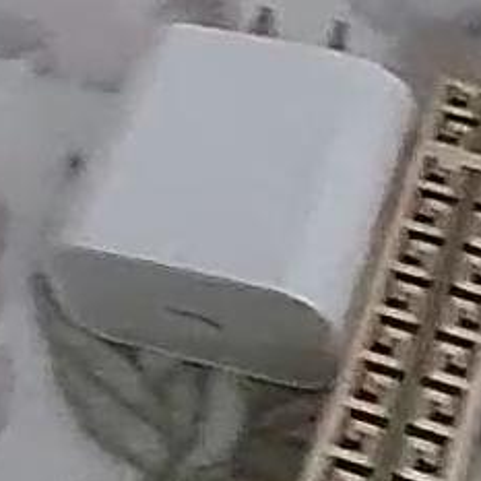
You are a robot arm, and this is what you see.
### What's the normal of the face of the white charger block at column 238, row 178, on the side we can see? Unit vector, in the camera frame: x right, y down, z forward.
(-0.07, -0.50, -0.86)

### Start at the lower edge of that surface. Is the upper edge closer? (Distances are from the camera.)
nope

